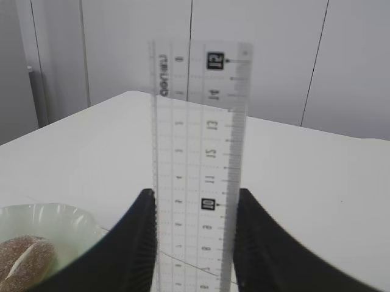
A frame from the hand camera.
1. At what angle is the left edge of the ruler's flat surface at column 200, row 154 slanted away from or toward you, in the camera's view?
away by 5 degrees
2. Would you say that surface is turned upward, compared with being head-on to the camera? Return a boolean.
false
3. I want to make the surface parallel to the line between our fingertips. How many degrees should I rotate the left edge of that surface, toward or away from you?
turn it toward me by 7 degrees
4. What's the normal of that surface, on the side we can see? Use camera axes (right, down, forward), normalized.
[-0.10, 0.42, -0.90]
